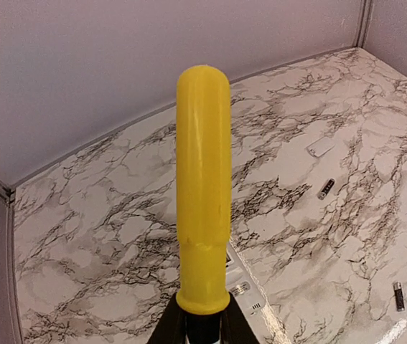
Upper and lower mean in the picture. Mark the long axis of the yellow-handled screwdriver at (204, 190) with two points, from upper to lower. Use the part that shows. (204, 66) and (203, 314)
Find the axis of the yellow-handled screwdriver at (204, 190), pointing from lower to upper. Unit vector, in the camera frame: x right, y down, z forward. (0.00, -1.00, -0.06)
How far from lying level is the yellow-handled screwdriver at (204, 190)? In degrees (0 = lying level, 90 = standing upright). 40 degrees
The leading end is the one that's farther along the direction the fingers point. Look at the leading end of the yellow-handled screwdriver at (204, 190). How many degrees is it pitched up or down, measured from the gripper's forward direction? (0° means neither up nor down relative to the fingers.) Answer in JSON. {"direction": "up", "degrees": 71}
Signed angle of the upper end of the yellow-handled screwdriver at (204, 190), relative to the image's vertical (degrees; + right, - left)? 0
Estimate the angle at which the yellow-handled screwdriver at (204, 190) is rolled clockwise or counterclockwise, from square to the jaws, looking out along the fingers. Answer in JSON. {"direction": "clockwise", "degrees": 2}
